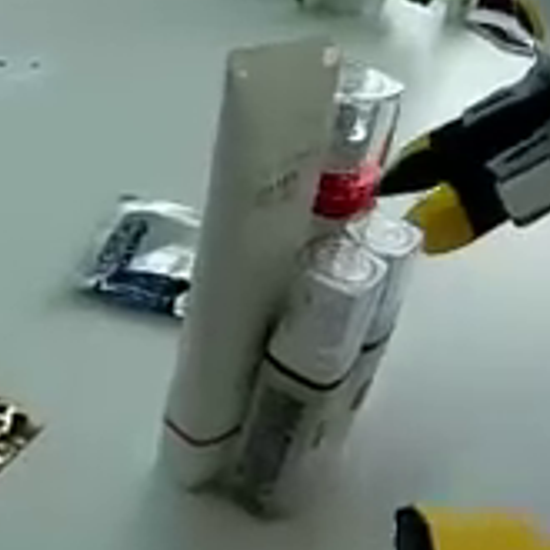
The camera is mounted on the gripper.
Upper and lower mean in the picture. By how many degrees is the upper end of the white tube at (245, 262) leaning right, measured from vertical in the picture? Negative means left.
14
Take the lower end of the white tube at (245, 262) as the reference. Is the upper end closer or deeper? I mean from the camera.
Closer.
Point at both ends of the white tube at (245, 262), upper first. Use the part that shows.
(295, 35) and (186, 487)
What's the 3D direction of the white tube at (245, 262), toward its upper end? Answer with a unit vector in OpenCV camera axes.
[0.22, -0.84, -0.50]
